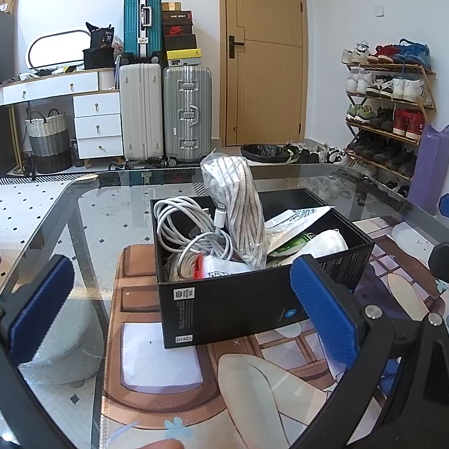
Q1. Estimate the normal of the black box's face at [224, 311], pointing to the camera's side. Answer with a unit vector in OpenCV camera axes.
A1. [0.30, 0.50, -0.81]

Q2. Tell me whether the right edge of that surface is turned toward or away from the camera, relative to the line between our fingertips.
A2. away

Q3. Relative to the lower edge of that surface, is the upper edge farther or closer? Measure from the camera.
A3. closer

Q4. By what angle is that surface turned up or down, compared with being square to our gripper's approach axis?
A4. 6 degrees down

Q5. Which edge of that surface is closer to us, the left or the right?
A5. left

